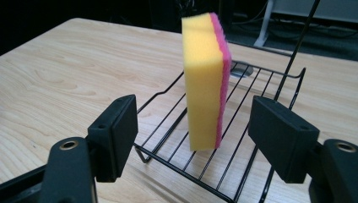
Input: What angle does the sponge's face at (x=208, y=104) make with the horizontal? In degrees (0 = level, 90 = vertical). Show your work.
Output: Normal (right, down, forward): x=-0.02, y=0.71, z=-0.70
Up: x=-0.10, y=-0.68, z=-0.73
Result: 88°.
